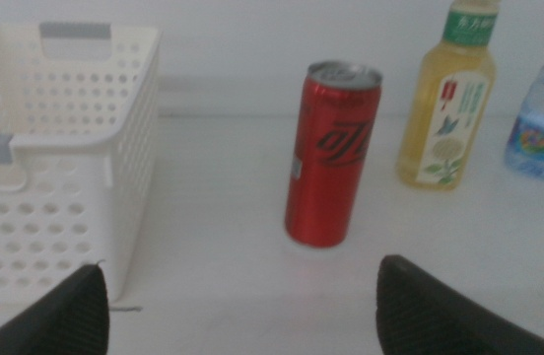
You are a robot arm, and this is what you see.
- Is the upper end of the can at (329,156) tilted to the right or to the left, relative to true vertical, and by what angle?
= 2 degrees right.
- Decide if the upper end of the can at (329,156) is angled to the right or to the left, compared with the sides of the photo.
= Right.
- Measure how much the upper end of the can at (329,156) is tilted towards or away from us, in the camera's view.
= 30 degrees towards.
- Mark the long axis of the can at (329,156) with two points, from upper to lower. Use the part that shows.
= (348,62) and (311,246)
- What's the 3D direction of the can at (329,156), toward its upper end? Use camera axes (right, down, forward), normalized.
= (0.10, -0.84, -0.53)
